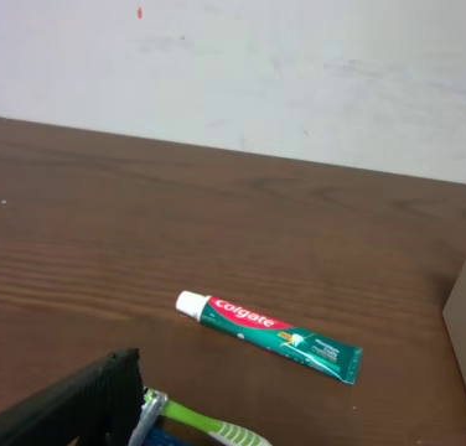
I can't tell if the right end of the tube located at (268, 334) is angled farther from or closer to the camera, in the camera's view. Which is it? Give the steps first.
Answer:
Ends: right (359, 367); left (177, 299)
Axis, left to right (right, down, forward): [0.89, 0.32, -0.32]
Result: closer
